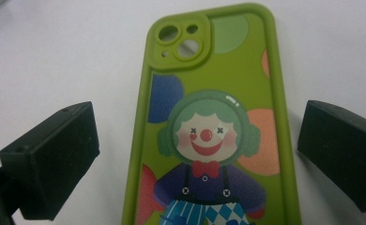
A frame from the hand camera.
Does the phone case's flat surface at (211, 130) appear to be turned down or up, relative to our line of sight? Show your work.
Normal (right, down, forward): [-0.24, -0.35, -0.91]
Result: Up.
